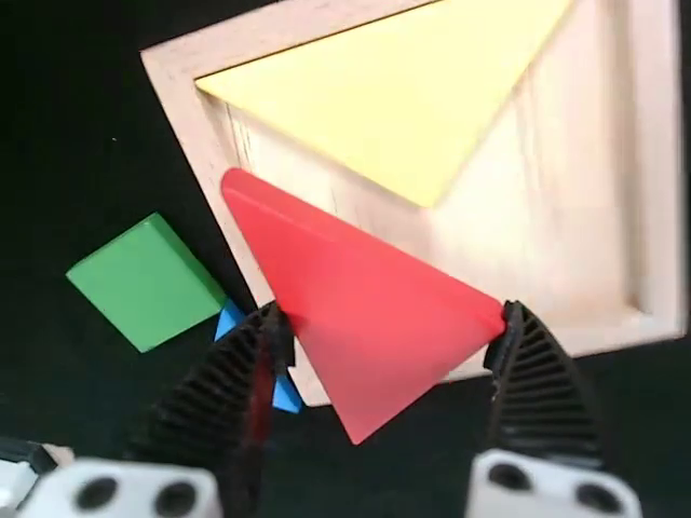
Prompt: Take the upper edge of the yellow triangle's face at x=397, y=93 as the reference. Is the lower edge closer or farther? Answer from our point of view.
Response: Farther

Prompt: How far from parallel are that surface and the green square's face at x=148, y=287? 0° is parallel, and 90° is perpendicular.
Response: 2°

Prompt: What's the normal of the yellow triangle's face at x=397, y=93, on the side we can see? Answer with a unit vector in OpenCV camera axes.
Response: x=0.00, y=0.46, z=-0.89

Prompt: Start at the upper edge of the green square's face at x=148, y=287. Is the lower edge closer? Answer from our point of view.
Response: No

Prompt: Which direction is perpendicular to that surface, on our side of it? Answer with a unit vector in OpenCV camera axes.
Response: x=-0.02, y=0.48, z=-0.88

